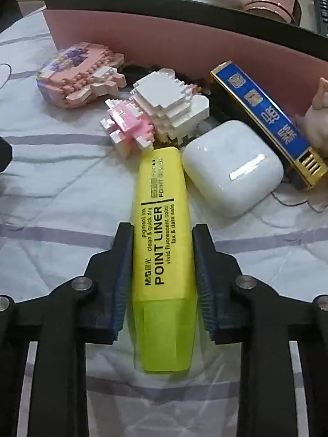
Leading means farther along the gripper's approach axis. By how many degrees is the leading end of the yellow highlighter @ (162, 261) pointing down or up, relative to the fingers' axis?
38° up
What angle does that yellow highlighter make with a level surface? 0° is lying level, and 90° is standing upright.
5°
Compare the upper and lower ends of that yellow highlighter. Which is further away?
upper
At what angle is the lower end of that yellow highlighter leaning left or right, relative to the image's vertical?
2° right
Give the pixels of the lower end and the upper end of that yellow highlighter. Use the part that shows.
(165, 373) and (159, 147)
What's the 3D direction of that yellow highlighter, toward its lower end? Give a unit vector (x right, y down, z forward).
[0.03, 0.90, -0.44]
